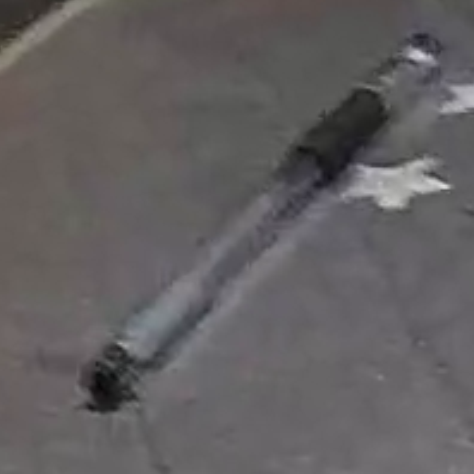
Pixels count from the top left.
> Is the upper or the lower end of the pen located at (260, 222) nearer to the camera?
The lower end
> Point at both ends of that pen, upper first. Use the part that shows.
(437, 45) and (93, 409)
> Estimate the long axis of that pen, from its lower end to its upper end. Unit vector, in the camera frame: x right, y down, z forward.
x=0.49, y=-0.49, z=0.72
